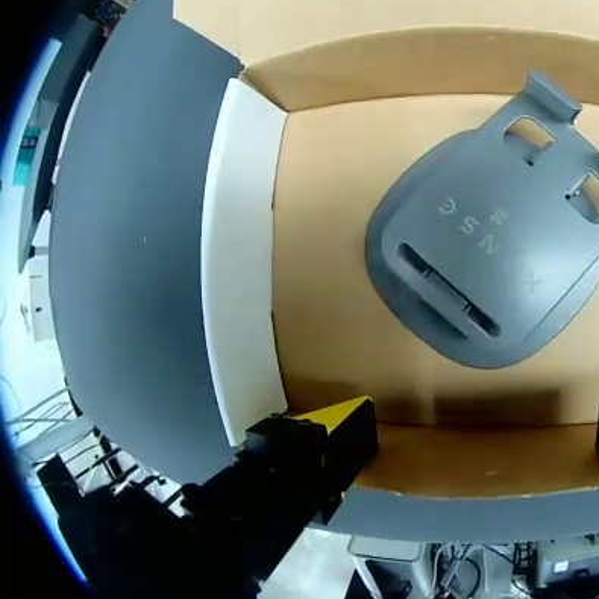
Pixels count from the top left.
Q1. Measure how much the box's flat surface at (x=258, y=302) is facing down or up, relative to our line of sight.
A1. down by 6 deg

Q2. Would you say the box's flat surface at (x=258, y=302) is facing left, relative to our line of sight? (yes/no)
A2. no

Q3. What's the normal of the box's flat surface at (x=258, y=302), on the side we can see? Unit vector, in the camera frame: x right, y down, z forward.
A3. (0.75, 0.07, -0.66)

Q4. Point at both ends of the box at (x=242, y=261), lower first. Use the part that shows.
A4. (x=267, y=440) and (x=266, y=83)

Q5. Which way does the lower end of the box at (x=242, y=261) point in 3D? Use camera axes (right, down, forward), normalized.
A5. (0.04, 0.99, 0.14)

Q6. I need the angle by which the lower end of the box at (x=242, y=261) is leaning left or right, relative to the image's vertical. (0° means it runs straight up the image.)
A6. 0 deg

